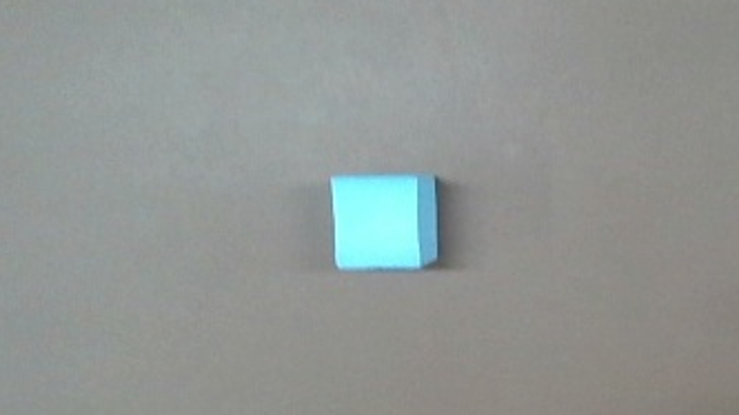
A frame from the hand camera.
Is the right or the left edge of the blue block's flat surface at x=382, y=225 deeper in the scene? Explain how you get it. Normal (right, down, forward): [-0.25, 0.00, -0.97]
Result: Left
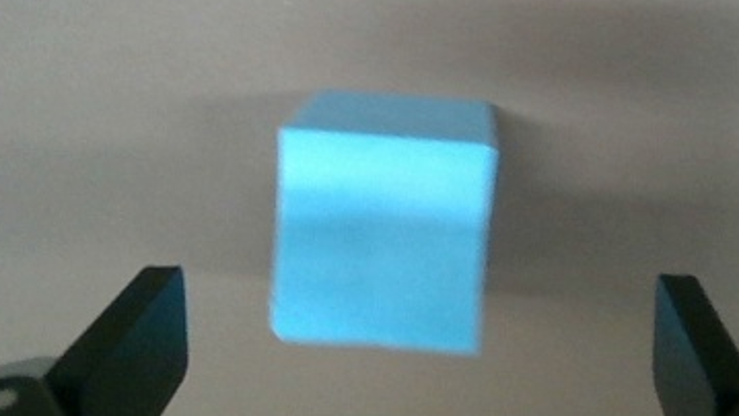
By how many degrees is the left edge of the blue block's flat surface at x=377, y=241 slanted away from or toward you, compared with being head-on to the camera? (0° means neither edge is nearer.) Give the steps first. Normal (right, down, forward): [-0.10, 0.28, -0.95]
Result: 5 degrees away
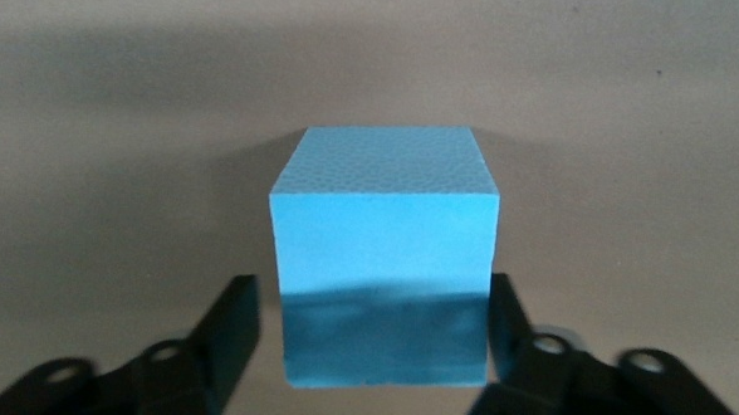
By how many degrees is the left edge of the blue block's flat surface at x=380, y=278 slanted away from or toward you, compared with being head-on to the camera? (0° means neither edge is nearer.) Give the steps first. Normal (right, down, forward): [-0.06, 0.44, -0.89]
Result: 3 degrees away
